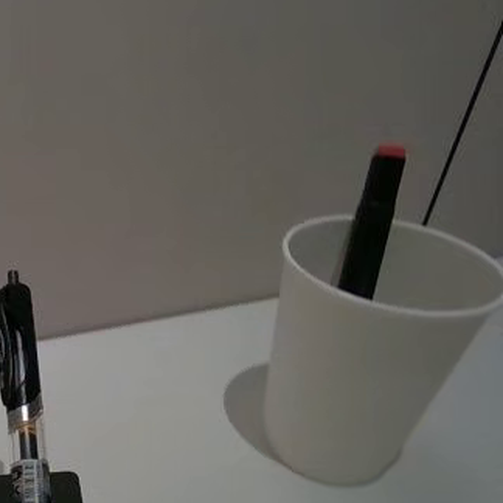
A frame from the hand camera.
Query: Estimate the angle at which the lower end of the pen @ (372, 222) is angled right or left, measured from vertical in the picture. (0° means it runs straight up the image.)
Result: 14° left
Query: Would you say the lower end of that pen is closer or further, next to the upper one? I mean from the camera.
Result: closer
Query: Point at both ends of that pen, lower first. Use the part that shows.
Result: (353, 295) and (392, 145)
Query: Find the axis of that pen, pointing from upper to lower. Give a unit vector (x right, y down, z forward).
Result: [-0.22, 0.97, -0.12]
